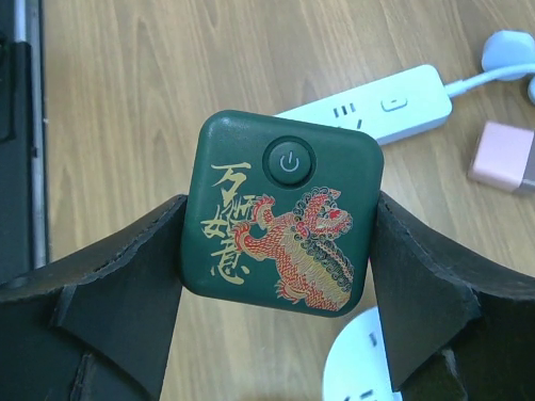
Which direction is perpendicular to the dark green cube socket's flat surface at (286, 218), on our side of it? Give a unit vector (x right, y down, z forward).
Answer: x=-0.03, y=0.07, z=-1.00
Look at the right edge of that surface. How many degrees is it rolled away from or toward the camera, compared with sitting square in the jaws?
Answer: 2 deg away from the camera.
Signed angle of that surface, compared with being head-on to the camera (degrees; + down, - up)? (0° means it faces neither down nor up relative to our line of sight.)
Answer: 7
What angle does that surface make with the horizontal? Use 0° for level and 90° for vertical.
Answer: 19 deg.
